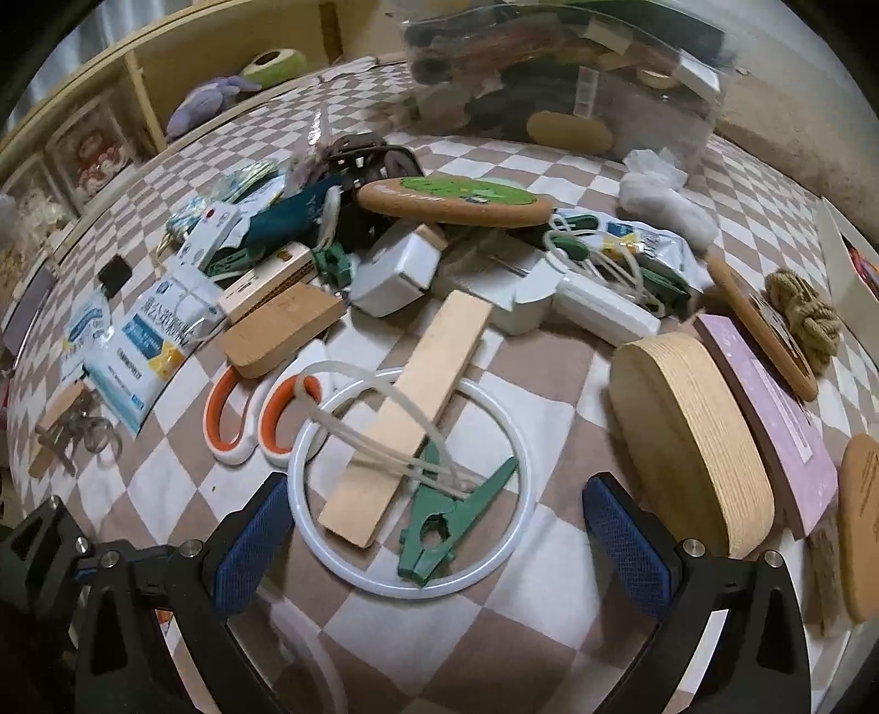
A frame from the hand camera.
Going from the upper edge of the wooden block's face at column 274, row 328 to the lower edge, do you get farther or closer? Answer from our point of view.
closer
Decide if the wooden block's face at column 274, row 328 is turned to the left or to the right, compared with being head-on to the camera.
left
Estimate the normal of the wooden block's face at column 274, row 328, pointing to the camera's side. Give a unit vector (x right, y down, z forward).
(-0.12, -0.72, -0.68)
